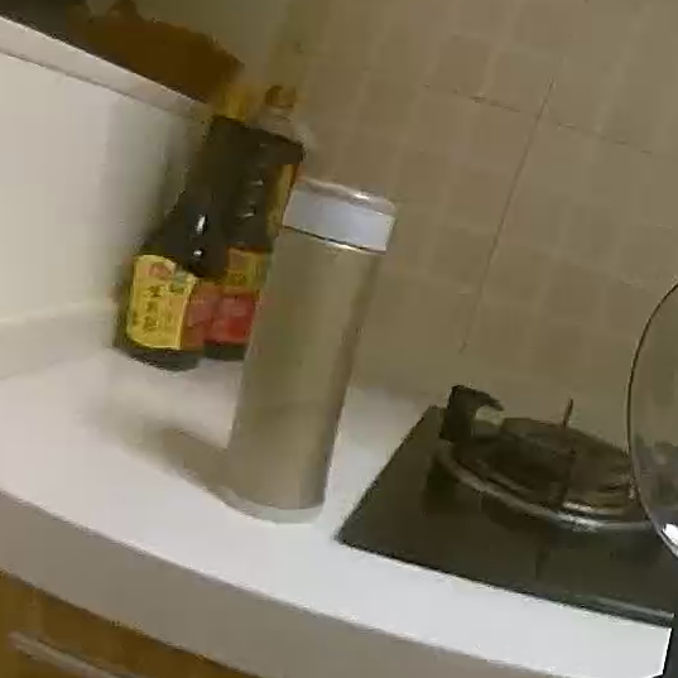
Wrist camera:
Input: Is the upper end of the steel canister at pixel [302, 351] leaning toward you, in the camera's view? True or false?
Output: True.
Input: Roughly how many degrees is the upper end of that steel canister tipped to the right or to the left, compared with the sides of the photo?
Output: 14 degrees to the right.
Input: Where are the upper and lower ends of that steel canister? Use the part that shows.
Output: [352, 187] and [267, 518]
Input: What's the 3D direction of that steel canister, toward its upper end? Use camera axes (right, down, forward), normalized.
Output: (0.26, -0.95, -0.14)
